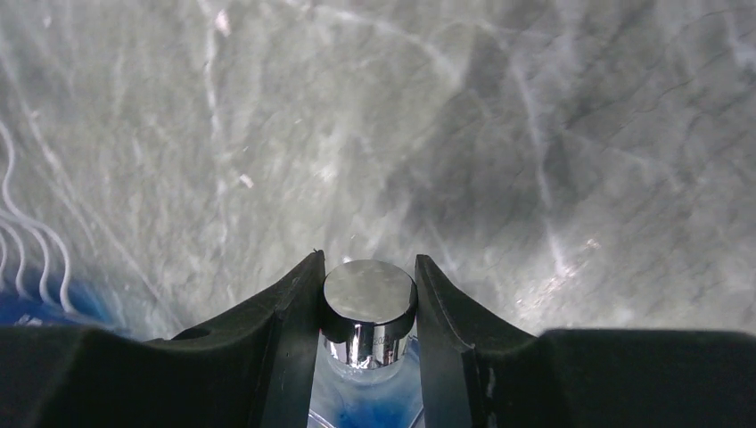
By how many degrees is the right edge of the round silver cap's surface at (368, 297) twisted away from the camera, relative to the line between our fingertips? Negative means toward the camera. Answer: 3
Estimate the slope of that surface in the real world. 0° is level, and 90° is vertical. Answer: 84 deg
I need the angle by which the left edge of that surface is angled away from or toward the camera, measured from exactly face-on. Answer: toward the camera by 2 deg
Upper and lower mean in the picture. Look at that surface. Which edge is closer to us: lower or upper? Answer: the lower edge
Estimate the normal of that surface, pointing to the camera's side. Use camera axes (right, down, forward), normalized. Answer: x=0.04, y=-0.83, z=-0.56
